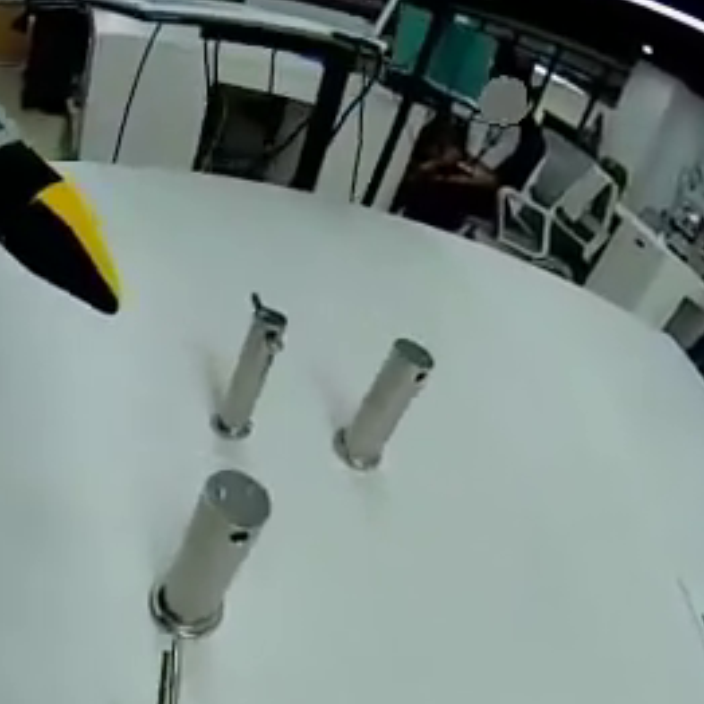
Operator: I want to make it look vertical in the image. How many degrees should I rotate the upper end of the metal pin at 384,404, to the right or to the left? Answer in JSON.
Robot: {"turn": "left", "degrees": 32}
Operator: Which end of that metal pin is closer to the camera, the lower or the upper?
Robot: upper
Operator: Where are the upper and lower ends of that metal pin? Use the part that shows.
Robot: 419,346 and 347,462
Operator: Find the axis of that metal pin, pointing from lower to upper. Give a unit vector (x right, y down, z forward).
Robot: [0.41, -0.76, -0.49]
